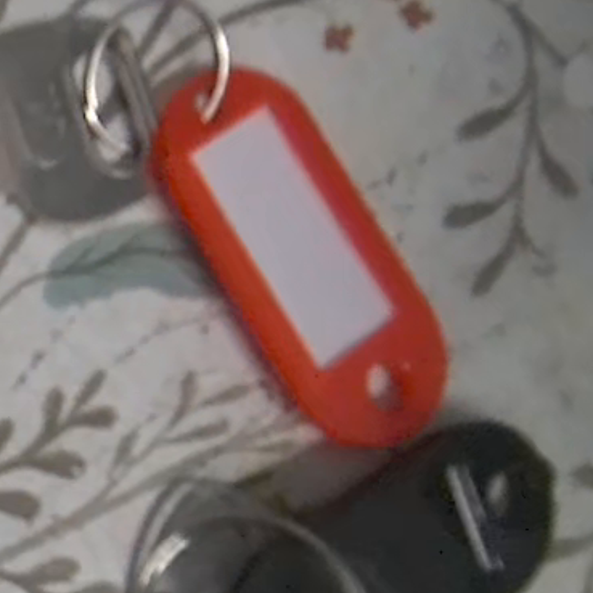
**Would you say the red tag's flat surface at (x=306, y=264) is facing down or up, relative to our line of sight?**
Up

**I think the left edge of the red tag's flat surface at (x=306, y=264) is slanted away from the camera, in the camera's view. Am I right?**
No

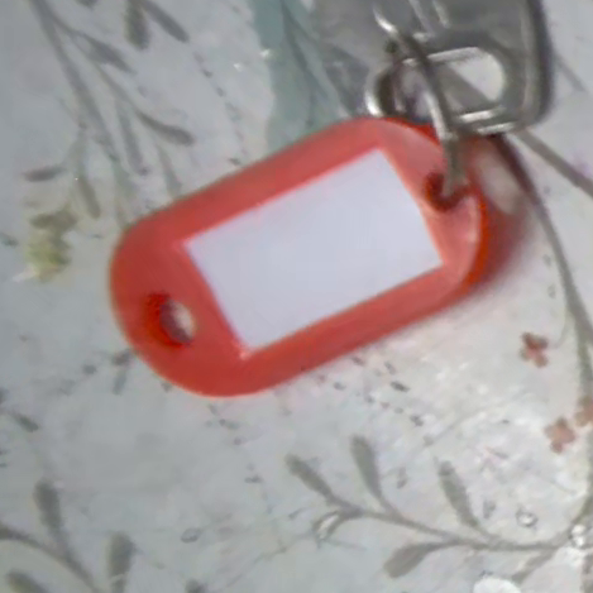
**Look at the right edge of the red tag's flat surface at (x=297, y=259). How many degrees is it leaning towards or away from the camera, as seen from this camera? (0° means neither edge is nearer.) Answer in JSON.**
{"direction": "towards", "degrees": 42}

